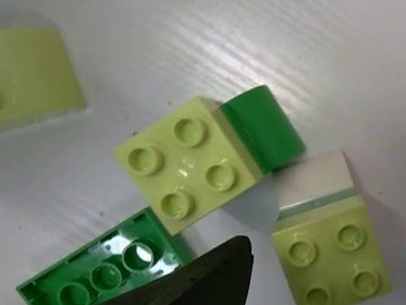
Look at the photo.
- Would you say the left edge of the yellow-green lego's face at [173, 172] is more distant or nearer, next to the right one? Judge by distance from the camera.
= more distant
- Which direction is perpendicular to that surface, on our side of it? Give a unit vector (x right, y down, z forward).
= x=-0.23, y=0.05, z=-0.97
